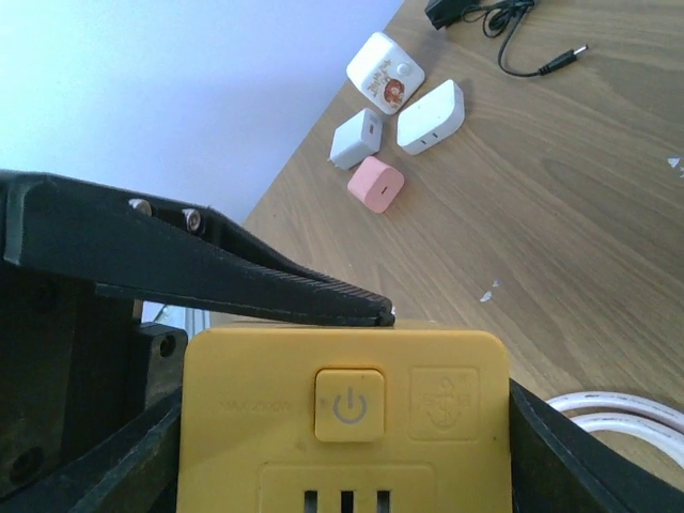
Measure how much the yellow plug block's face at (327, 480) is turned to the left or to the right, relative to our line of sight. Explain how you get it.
Normal (right, down, forward): (0.04, -0.15, -0.99)
Result: 1° right
